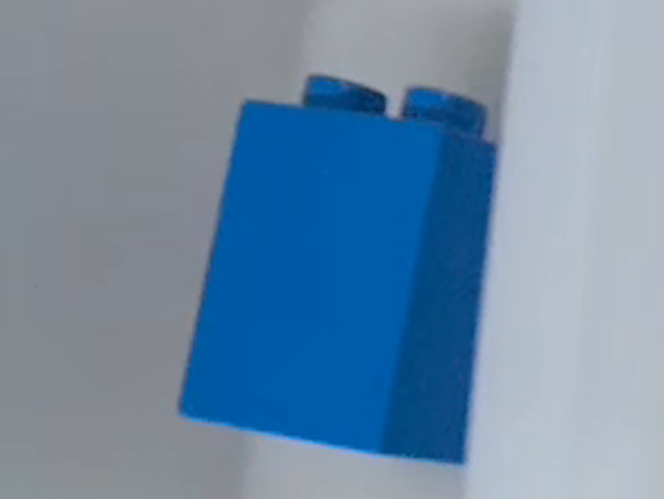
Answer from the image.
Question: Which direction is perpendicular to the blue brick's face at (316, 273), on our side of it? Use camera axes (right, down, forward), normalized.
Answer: x=-0.67, y=-0.20, z=-0.72

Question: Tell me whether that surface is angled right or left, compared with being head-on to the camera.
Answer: left

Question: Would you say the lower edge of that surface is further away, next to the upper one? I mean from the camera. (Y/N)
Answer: N

